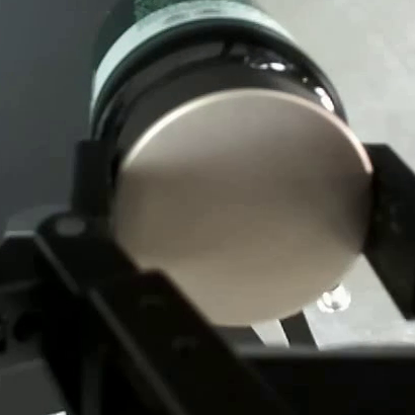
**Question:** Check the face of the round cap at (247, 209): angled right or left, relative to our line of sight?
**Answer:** Right

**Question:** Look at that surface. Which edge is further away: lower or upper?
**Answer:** Lower

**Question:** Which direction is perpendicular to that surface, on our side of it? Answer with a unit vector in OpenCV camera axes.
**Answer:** [0.15, 0.42, -0.90]

